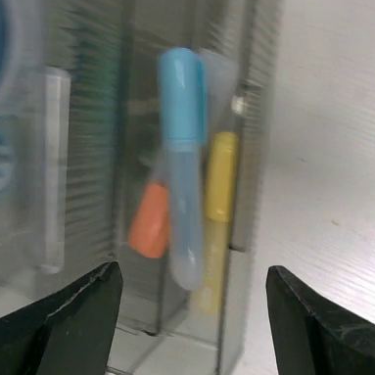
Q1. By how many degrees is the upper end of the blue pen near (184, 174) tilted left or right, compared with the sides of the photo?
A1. 1 degree left

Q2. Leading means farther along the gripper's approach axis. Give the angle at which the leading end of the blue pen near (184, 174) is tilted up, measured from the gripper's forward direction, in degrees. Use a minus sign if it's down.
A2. 57

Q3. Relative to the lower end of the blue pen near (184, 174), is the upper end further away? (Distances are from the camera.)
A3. nope

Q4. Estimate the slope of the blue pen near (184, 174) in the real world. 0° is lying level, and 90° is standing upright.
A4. 3 degrees

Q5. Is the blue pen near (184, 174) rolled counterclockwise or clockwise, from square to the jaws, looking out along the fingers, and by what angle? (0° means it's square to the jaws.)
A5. 0 degrees

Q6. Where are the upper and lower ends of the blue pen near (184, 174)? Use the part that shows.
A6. (182, 48) and (187, 290)

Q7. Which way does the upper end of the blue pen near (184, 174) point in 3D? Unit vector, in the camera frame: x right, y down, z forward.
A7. x=-0.02, y=-0.98, z=-0.19

